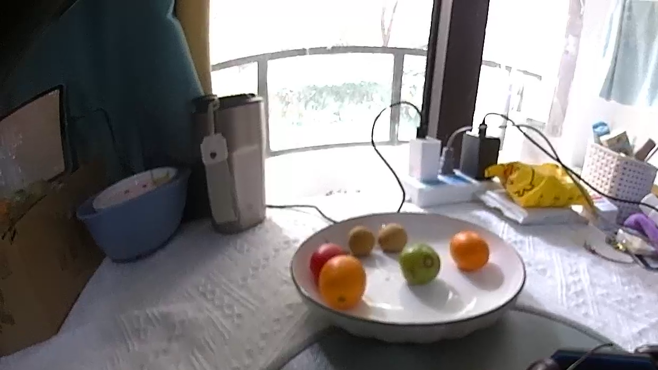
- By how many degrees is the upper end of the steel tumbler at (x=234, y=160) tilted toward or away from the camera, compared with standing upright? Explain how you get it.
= Ends: upper (x=229, y=91); lower (x=245, y=231)
Axis, lower to upper (right, down, forward): [-0.06, -0.95, -0.30]
Up: [-0.07, -0.95, -0.30]
Result: 0 degrees
